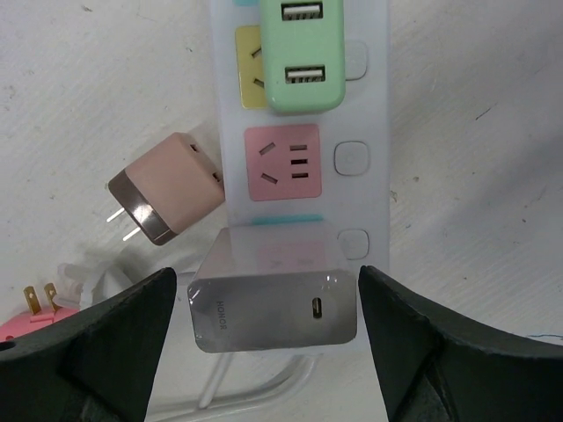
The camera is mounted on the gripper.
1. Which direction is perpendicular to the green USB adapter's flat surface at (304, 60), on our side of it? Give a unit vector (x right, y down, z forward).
[0.02, 0.24, -0.97]
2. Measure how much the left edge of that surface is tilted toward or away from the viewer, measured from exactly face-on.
5 degrees toward the viewer
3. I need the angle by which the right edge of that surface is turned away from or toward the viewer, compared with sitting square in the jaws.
1 degree away from the viewer
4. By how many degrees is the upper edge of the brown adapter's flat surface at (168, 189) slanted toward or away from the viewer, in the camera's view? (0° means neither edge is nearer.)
7 degrees toward the viewer
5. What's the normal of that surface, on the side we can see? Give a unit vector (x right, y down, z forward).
[0.04, 0.18, -0.98]
